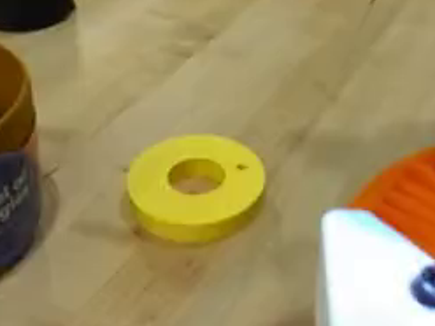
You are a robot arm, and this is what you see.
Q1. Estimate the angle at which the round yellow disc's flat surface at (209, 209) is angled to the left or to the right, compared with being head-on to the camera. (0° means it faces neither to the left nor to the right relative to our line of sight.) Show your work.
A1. Normal (right, down, forward): (-0.03, -0.77, -0.63)
Result: Left by 3°

